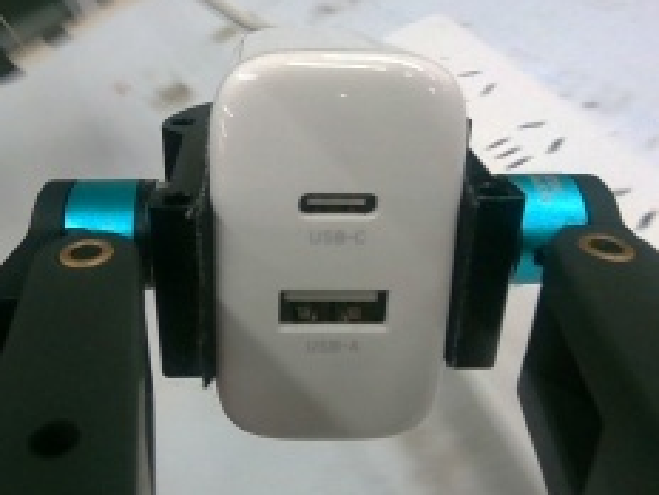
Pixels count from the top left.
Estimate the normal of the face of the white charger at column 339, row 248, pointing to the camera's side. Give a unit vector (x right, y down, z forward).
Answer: x=0.07, y=0.33, z=-0.94
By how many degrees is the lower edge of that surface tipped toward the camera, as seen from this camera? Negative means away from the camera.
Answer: -19
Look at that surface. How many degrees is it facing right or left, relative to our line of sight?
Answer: Right by 5 deg.
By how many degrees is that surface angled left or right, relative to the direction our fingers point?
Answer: Left by 3 deg.
